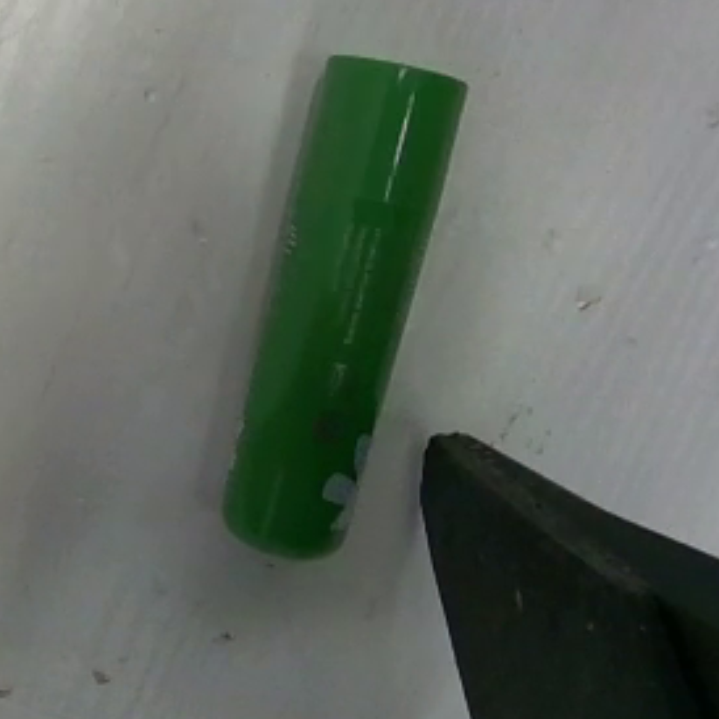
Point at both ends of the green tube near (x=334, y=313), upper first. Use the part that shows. (x=394, y=63) and (x=276, y=555)
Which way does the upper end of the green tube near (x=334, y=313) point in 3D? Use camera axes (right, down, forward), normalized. x=0.23, y=-0.96, z=-0.14
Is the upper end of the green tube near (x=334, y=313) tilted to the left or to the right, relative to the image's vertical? to the right
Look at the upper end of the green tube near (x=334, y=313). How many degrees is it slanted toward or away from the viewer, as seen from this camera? toward the viewer by 6 degrees
